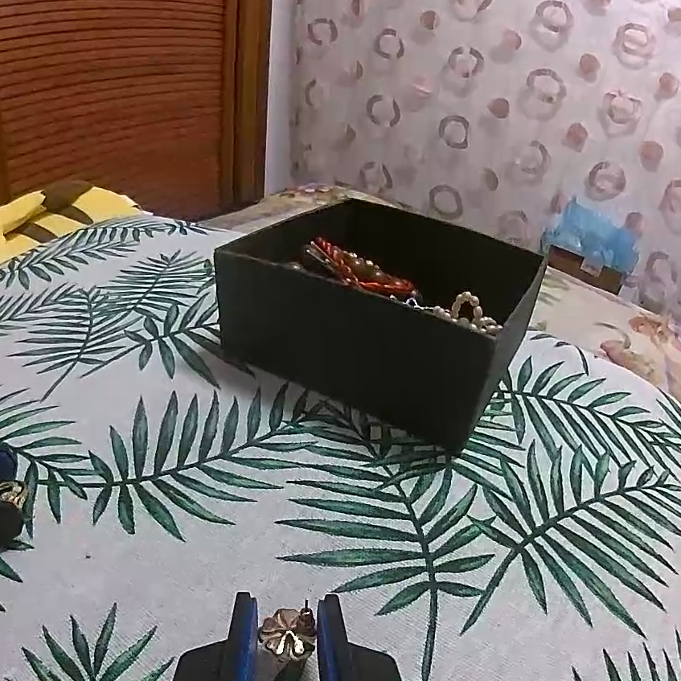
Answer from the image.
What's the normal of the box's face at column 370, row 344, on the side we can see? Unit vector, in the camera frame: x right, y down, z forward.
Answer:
x=-0.50, y=0.43, z=-0.76
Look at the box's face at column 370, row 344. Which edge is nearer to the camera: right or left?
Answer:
The right edge.
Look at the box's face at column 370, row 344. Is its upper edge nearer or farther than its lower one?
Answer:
Nearer.
